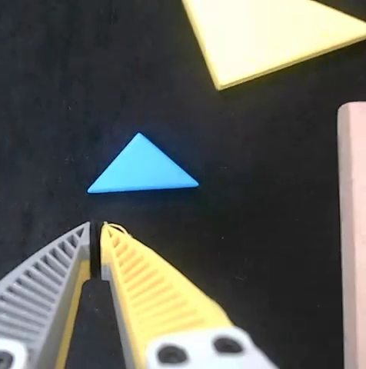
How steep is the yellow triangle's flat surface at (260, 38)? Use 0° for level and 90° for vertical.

4 deg

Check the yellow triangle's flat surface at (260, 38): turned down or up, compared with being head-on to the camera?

up

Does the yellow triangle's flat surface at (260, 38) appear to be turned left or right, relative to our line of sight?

right

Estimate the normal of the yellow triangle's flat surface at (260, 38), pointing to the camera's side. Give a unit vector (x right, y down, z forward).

(0.12, -0.11, -0.99)

